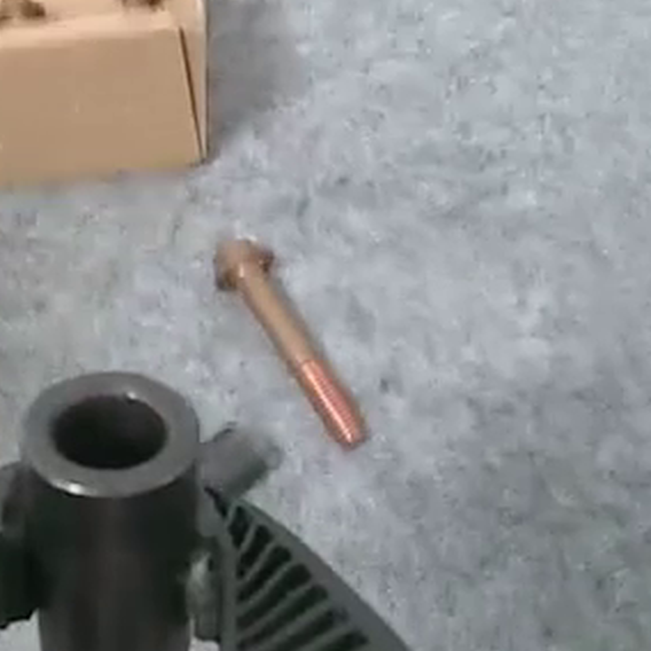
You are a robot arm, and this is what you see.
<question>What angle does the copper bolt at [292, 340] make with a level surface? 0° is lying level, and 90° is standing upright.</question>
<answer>4 deg</answer>
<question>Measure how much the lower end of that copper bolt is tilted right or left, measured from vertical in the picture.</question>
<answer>Right by 34 deg</answer>
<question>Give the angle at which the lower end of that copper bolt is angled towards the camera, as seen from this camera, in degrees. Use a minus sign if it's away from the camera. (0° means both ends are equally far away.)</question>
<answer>23</answer>
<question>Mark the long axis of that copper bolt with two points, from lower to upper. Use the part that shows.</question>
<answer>[360, 443] and [225, 240]</answer>
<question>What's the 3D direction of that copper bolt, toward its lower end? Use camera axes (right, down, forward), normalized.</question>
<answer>[0.52, 0.76, -0.39]</answer>
